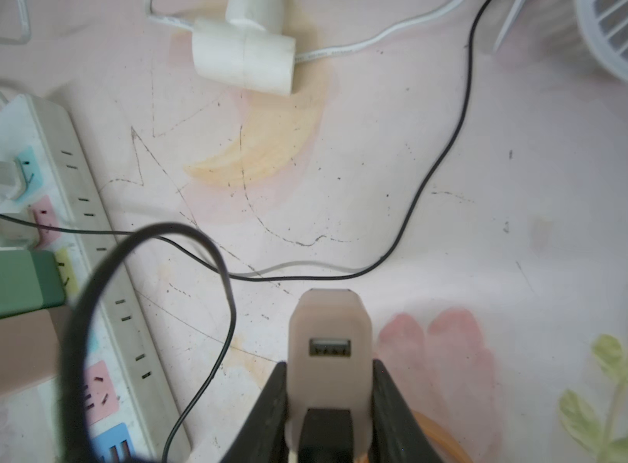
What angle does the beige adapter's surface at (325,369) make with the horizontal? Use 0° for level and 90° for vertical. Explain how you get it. Normal (right, down, forward): x=-0.09, y=-0.10, z=-0.99
Up: x=-0.21, y=-0.06, z=-0.98
Result: 7 deg
